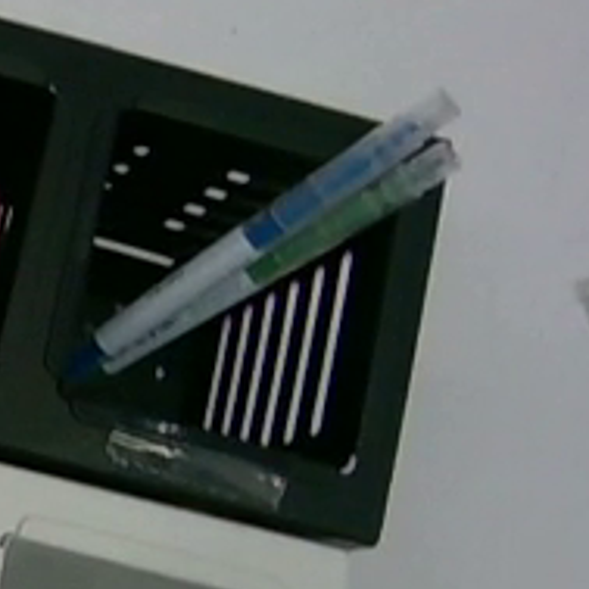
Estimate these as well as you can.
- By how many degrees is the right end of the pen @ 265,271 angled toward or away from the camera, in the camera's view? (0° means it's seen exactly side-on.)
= 15 degrees toward
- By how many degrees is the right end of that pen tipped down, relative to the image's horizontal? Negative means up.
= -32
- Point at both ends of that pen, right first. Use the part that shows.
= 456,153 and 97,373
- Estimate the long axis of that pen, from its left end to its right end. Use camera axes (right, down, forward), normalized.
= (0.83, -0.51, -0.24)
